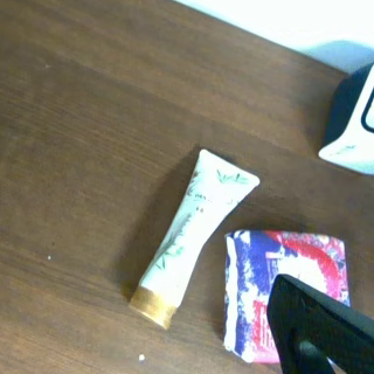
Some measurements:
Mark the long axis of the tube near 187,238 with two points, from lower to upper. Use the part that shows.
145,316 and 229,160

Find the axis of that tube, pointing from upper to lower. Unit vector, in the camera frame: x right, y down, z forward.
[-0.45, 0.82, -0.35]

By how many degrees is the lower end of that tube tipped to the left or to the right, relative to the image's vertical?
To the left by 28°

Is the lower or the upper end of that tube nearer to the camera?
The lower end

